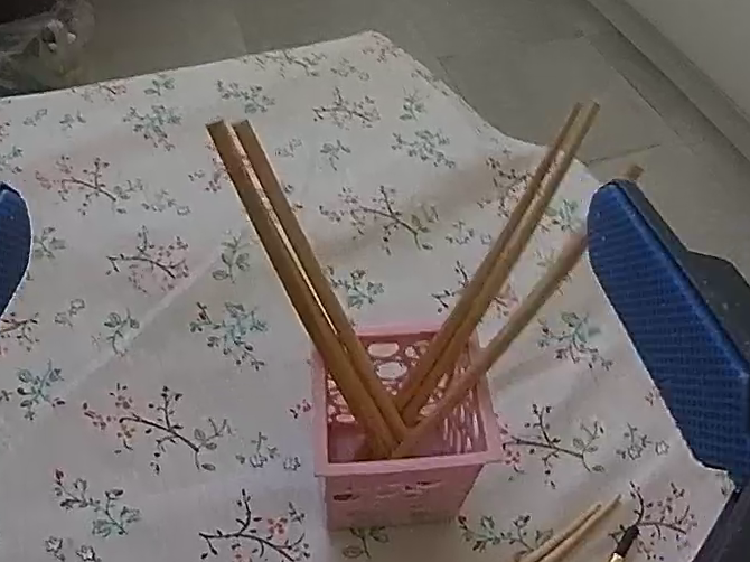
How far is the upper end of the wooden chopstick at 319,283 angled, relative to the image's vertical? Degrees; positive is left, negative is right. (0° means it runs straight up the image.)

27

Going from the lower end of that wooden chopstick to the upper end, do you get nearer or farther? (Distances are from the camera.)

Nearer

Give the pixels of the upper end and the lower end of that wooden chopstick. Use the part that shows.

240,122 and 402,439

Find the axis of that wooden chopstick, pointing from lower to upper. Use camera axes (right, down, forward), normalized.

[-0.40, -0.84, -0.36]

